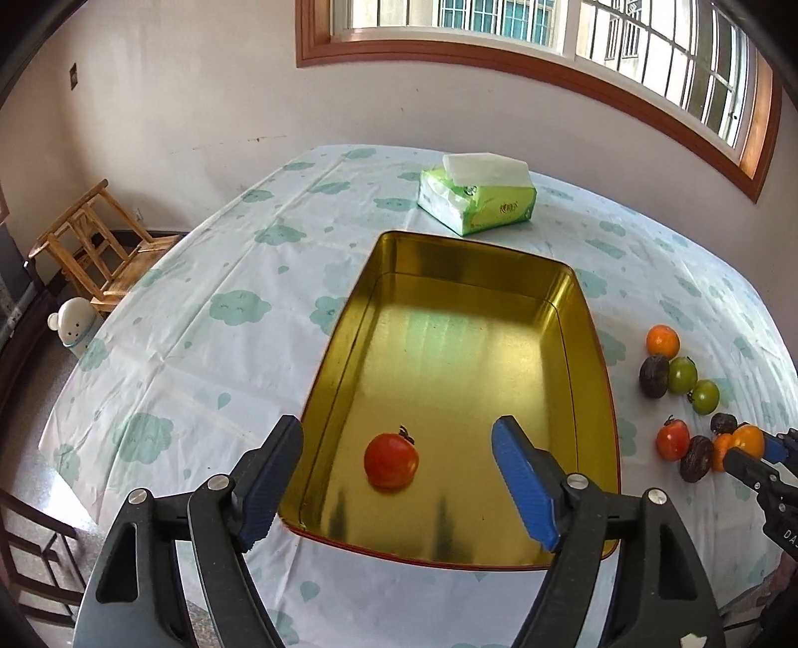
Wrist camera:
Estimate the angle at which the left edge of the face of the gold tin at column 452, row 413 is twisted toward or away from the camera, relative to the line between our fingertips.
Toward by 1°.
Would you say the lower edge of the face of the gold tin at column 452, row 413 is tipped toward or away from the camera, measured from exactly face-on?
Toward.
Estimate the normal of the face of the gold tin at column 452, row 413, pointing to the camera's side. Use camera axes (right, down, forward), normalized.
x=0.04, y=-0.66, z=-0.75
